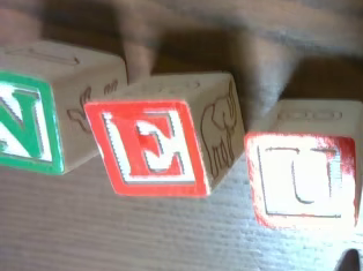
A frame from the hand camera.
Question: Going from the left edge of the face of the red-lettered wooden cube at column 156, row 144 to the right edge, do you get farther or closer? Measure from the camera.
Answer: Closer.

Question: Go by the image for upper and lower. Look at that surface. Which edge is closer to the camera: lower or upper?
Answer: Upper.

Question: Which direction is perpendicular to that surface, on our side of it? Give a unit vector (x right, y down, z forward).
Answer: x=-0.46, y=0.38, z=-0.80

